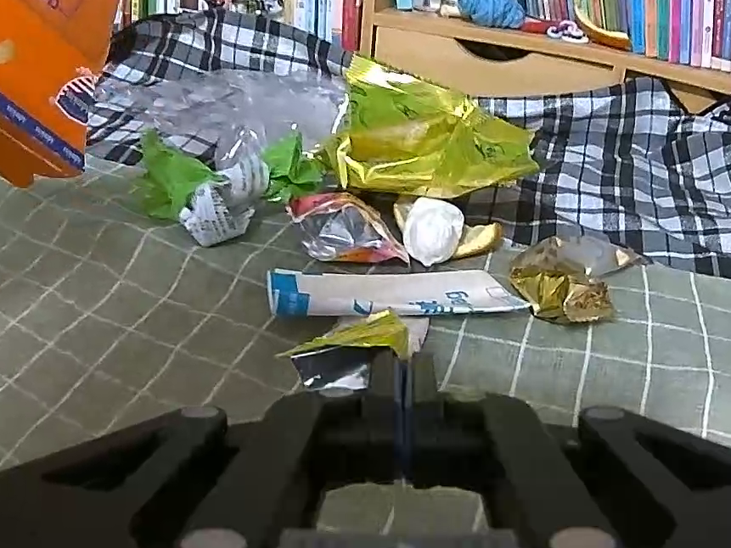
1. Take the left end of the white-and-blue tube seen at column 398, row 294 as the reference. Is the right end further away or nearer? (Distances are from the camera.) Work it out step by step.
Ends: right column 529, row 293; left column 266, row 294
Axis, left to right (right, down, forward): x=0.99, y=0.00, z=0.10
Result: further away
